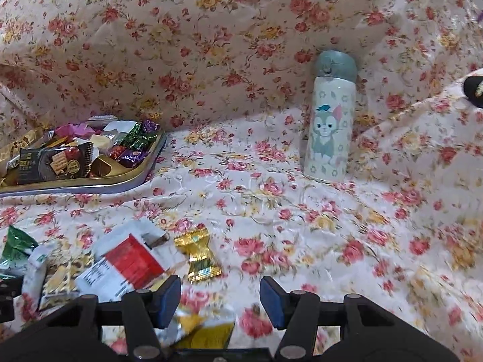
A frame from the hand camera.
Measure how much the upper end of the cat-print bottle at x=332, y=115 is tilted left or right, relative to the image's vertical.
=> 7° right
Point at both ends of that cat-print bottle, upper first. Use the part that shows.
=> x=338, y=50 and x=322, y=179
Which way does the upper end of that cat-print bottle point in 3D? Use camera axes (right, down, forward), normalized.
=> x=0.10, y=-0.96, z=-0.27
